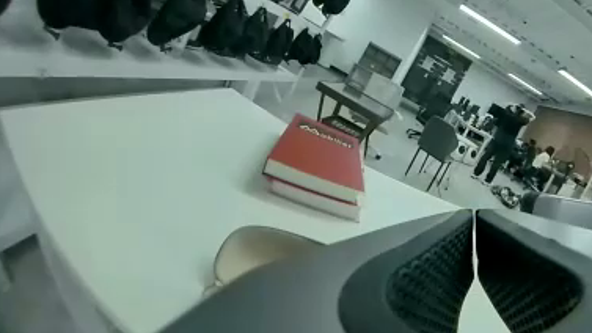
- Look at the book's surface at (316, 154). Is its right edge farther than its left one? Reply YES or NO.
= YES
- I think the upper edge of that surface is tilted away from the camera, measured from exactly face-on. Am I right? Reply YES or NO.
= YES
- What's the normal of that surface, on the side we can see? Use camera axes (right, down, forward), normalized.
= x=0.33, y=-0.79, z=-0.52
